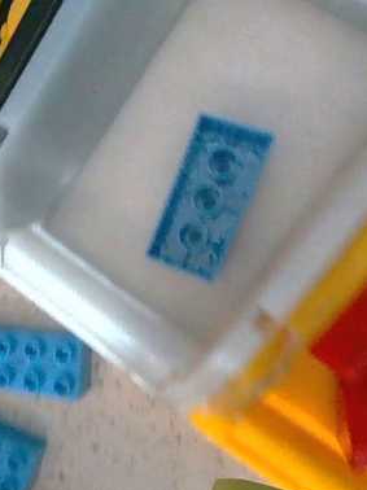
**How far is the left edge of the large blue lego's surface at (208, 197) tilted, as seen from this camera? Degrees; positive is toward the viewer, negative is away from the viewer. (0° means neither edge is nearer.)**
-5

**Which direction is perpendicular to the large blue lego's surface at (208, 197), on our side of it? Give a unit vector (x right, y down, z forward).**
[-0.13, -0.07, -0.99]

